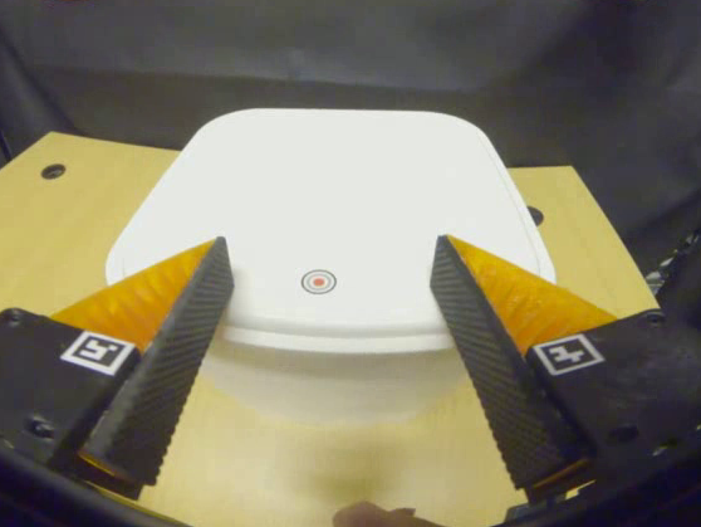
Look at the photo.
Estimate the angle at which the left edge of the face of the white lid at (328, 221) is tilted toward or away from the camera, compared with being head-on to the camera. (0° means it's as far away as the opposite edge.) 0°.
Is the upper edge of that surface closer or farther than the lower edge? Farther.
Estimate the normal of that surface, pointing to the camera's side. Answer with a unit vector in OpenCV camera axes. (0.04, -0.59, -0.80)
